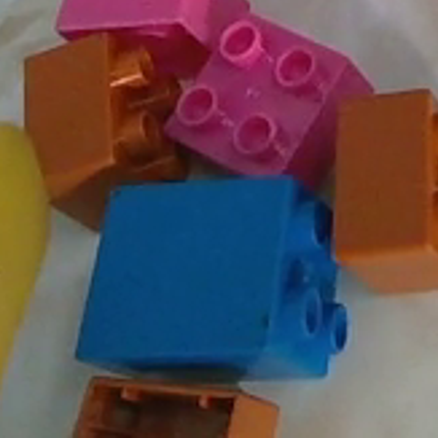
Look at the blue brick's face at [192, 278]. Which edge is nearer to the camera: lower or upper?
lower
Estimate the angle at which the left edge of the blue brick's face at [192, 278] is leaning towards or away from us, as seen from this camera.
27° away
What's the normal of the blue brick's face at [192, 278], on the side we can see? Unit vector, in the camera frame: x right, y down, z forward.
x=-0.43, y=-0.27, z=-0.86
